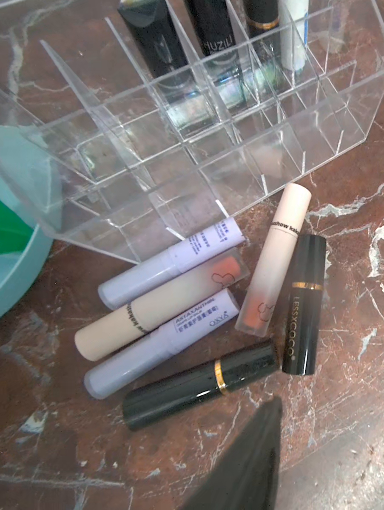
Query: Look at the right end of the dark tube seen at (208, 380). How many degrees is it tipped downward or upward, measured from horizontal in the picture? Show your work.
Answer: Ends: right (275, 351); left (123, 417)
Result: Upward by 24°.
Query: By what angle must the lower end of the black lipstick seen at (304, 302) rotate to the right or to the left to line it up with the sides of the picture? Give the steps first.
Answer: Ends: lower (299, 375); upper (310, 234)
Result: Turn it to the right by 5°.
